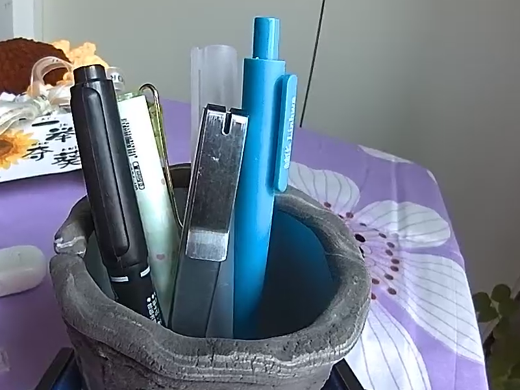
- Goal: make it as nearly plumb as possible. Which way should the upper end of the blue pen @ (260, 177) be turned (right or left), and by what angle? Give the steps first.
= Ends: upper (273, 18); lower (240, 338)
Axis, lower to upper (right, down, forward): [0.11, -0.97, -0.22]
Up: [0.17, -0.86, -0.49]
Result: Turn it 5° right
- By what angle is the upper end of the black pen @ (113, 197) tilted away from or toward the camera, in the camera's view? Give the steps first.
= Ends: upper (86, 65); lower (145, 328)
Axis, lower to upper (right, down, forward): [-0.13, -0.97, -0.22]
Result: 10° toward
